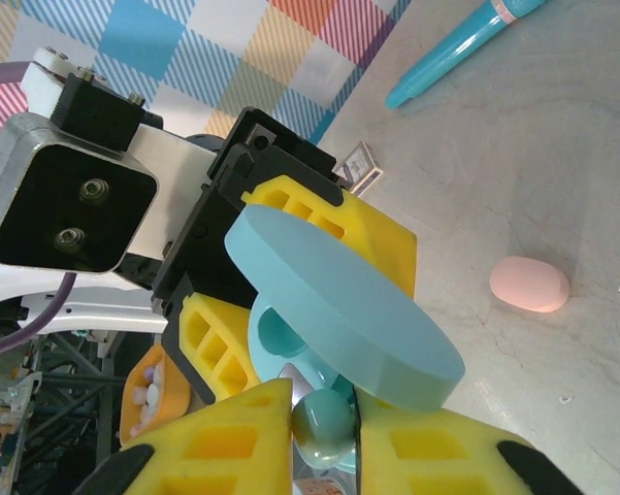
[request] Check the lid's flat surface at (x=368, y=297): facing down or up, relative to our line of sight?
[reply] up
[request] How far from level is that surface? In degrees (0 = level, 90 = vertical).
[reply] 90 degrees
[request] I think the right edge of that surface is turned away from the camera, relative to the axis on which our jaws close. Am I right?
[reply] yep
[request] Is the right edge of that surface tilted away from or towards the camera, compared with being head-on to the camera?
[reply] away from the camera
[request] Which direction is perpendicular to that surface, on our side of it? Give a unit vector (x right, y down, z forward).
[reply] [0.50, -0.79, -0.35]
